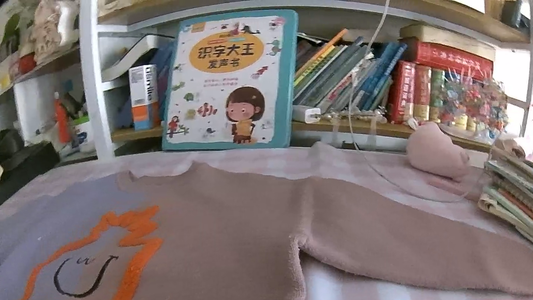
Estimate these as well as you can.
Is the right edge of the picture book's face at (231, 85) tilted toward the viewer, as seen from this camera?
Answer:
yep
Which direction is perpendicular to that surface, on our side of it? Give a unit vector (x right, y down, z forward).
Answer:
(-0.19, -0.06, -0.98)
